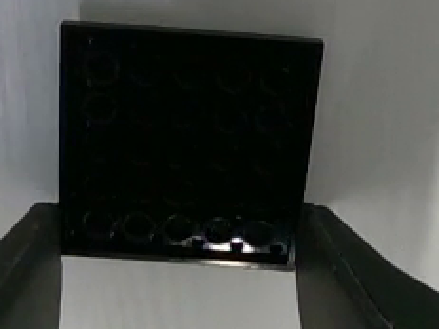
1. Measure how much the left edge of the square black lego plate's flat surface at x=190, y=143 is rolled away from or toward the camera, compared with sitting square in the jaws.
2 degrees away from the camera
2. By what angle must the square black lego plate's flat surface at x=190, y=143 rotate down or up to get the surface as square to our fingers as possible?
Turn it 32 degrees down
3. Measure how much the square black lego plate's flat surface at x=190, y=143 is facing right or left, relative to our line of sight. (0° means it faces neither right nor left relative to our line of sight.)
2 degrees left
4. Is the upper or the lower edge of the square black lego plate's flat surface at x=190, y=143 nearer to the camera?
The upper edge
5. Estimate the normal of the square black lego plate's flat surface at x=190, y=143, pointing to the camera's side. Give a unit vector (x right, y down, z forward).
x=0.01, y=0.36, z=-0.93
